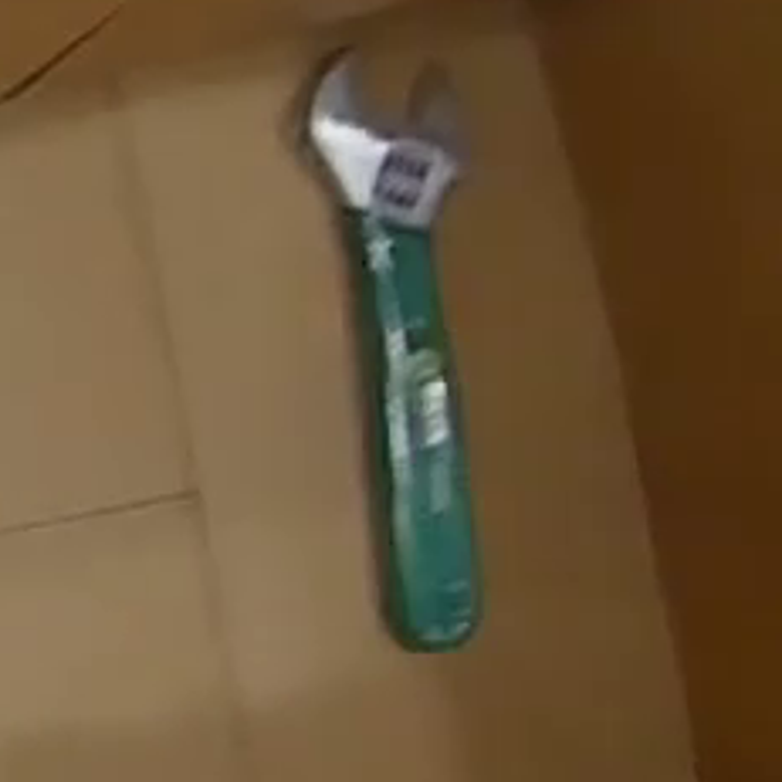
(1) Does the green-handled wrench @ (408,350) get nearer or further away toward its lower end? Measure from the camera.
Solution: Nearer.
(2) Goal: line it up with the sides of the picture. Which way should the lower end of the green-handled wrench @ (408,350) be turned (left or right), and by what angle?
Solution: Turn it 6° left.
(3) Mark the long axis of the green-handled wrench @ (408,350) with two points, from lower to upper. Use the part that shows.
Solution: (435,649) and (373,49)
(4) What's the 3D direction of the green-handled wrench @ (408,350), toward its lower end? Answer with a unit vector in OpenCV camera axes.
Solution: x=0.11, y=0.99, z=-0.12
